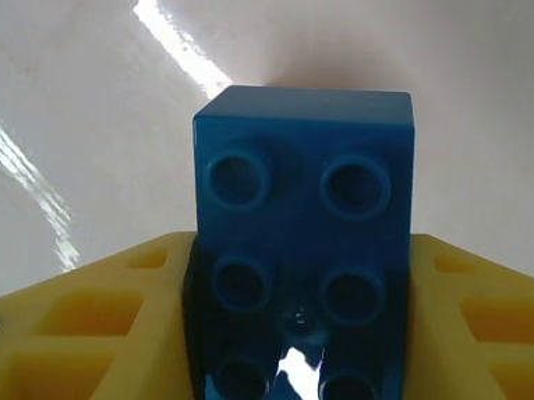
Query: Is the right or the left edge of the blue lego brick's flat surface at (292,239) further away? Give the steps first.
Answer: Normal (right, down, forward): x=-0.17, y=0.37, z=-0.91
Result: left
